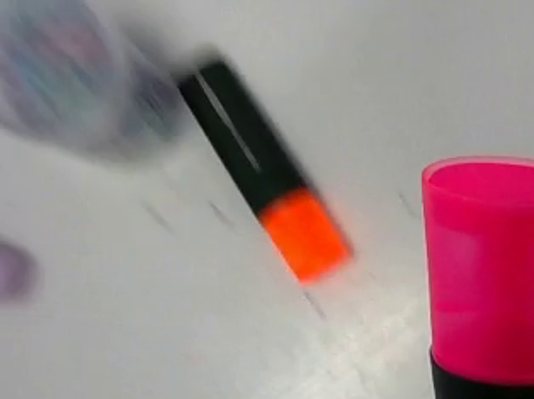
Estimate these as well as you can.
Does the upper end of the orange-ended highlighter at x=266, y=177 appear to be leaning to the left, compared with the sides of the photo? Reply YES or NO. YES
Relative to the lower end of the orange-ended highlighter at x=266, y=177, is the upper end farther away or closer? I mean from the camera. Farther away
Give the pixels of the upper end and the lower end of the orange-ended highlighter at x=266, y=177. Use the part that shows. x=195, y=67 and x=327, y=272
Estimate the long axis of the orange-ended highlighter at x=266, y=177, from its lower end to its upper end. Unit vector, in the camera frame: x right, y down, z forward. x=-0.49, y=-0.82, z=0.31
